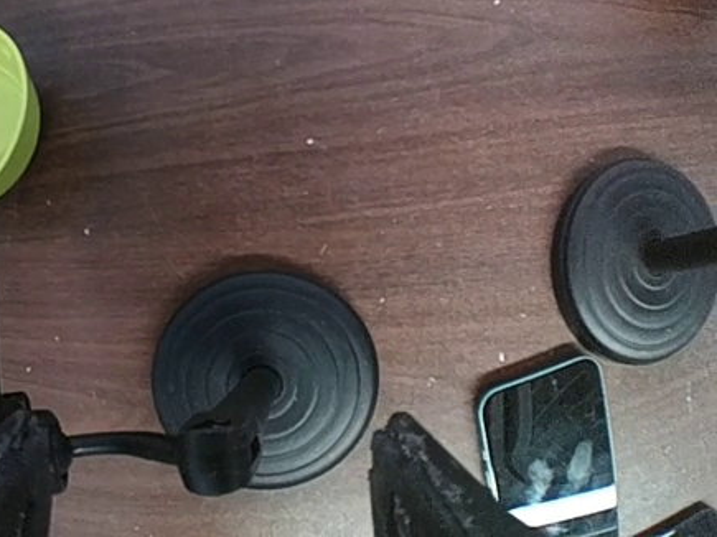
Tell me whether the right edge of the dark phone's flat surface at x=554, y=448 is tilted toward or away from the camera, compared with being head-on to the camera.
Away

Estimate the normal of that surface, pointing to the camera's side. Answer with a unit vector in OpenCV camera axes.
x=0.08, y=0.00, z=-1.00

